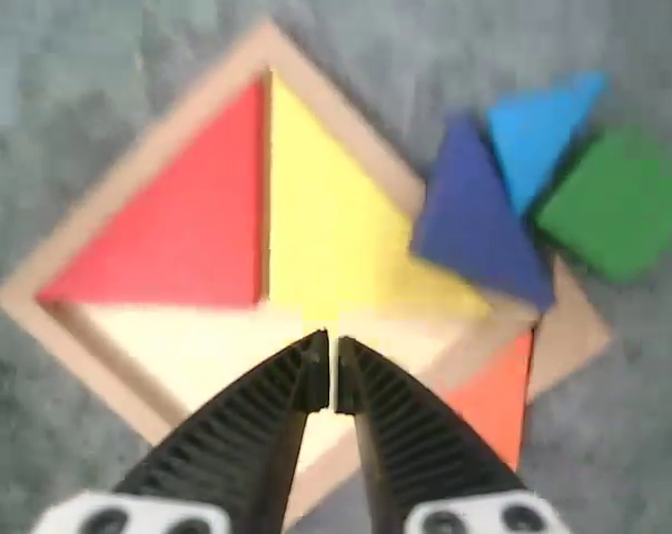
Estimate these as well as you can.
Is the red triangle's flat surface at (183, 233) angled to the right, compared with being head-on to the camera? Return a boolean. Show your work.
Normal (right, down, forward): [-0.07, 0.18, -0.98]
Result: False
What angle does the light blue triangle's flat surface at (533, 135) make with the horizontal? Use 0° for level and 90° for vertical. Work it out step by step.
Normal (right, down, forward): [-0.14, 0.11, -0.98]
Up: [-0.08, 0.19, -0.98]
Result: 6 deg
